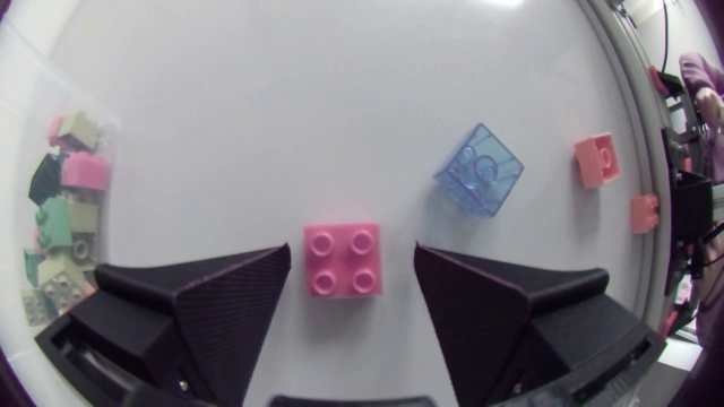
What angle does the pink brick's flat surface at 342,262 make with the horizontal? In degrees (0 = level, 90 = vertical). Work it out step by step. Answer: Normal (right, down, forward): x=0.04, y=-0.08, z=-1.00
Up: x=0.04, y=-0.06, z=-1.00
Result: 1°.
